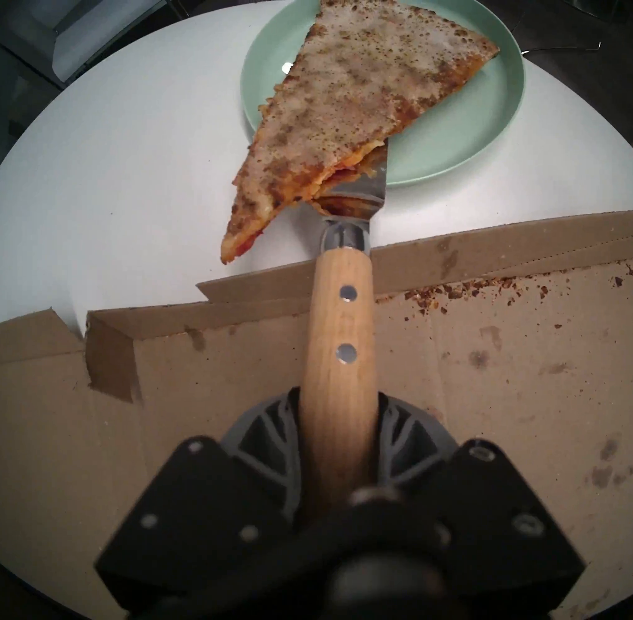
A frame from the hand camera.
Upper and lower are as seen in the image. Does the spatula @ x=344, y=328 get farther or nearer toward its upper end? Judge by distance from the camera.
Farther
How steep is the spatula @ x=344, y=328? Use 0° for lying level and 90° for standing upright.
23 degrees
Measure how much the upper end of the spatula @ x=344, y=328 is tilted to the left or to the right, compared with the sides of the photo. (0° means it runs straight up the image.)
3 degrees right
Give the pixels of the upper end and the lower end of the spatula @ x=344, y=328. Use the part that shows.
x=353, y=142 and x=334, y=522
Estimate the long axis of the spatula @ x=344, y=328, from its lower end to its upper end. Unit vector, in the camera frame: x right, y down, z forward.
[0.09, -0.88, 0.47]
